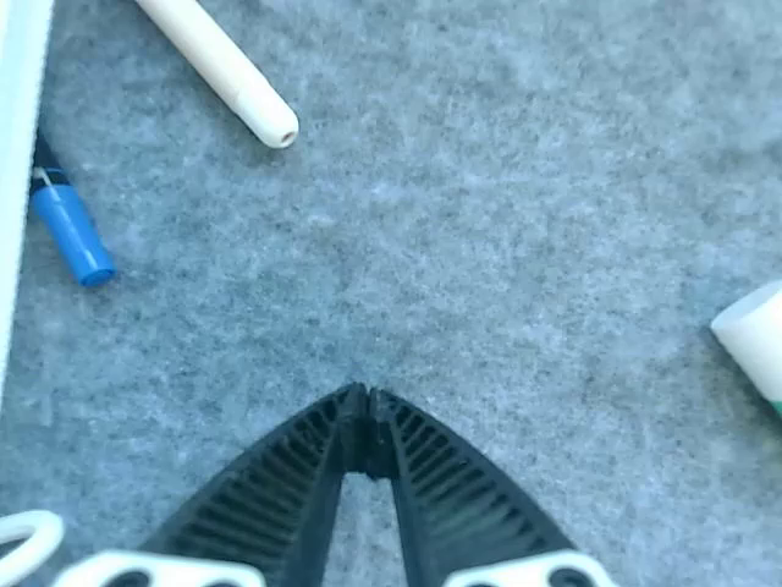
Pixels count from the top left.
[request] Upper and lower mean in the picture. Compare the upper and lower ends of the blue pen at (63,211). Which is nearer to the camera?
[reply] The lower end.
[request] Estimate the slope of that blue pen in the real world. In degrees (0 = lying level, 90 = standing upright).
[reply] 3 degrees.
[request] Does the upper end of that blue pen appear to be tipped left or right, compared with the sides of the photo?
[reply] Left.
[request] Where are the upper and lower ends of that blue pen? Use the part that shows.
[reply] (27,131) and (98,285)
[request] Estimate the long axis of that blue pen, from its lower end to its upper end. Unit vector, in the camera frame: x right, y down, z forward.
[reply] (-0.46, -0.88, 0.10)
